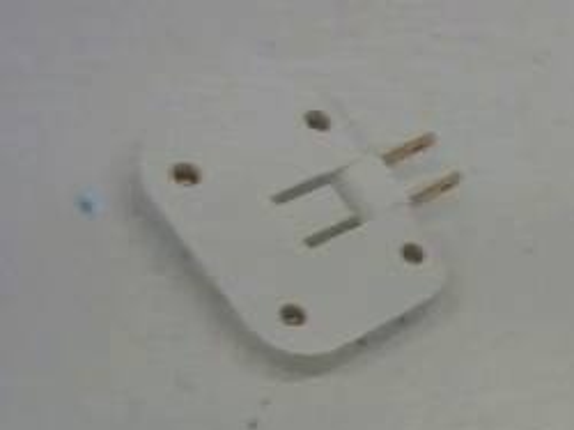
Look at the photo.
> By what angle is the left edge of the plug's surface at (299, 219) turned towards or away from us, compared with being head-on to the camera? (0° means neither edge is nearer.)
5 degrees towards us
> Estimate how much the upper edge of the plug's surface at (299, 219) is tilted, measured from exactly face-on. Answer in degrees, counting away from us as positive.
25
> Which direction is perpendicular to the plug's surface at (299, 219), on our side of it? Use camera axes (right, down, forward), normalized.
[0.08, -0.43, -0.90]
